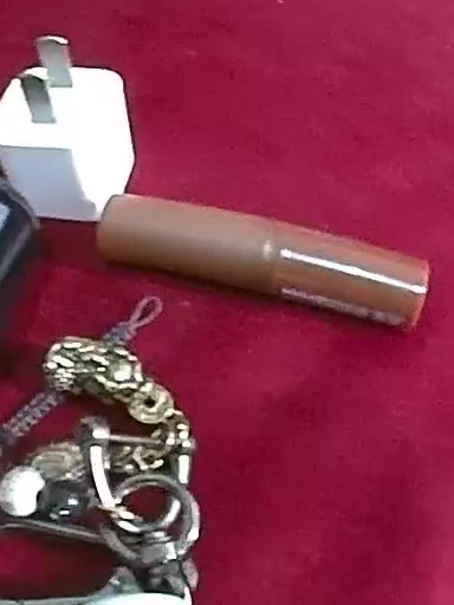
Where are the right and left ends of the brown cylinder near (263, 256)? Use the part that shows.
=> (424, 301) and (99, 222)
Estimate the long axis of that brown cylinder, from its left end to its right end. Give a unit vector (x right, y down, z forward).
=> [0.97, 0.23, -0.11]
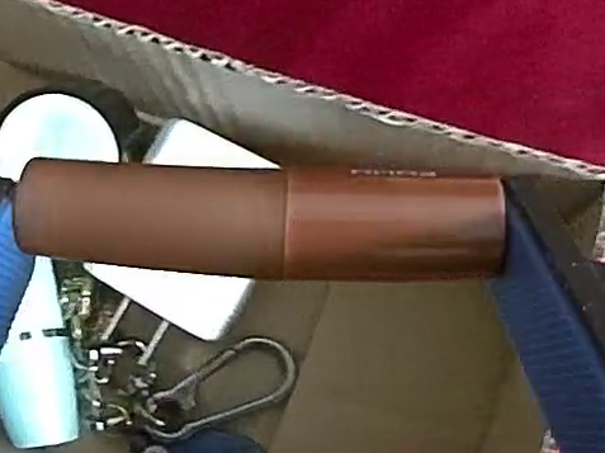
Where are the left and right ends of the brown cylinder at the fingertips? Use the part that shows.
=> (12, 202) and (508, 230)
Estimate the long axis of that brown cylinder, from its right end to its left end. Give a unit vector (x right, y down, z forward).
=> [-1.00, -0.05, -0.01]
